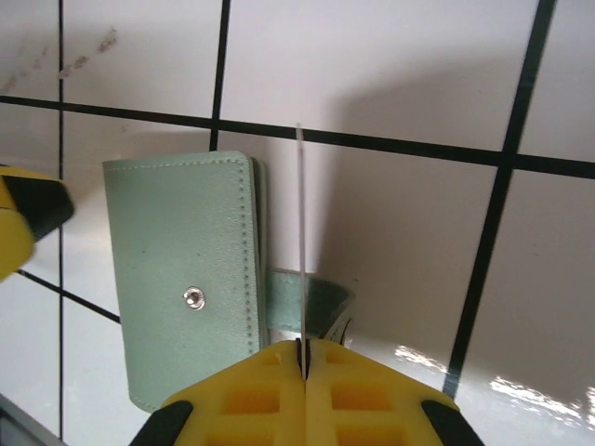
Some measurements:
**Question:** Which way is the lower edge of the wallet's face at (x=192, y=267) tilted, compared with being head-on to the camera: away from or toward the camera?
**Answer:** Away from the camera

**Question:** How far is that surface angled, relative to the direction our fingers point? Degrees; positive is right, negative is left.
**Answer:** -26

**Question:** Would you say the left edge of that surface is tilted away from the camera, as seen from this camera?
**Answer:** Yes

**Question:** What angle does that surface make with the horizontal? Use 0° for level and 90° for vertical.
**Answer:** 2 deg

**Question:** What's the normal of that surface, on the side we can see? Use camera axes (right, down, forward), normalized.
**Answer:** x=-0.43, y=0.15, z=-0.89

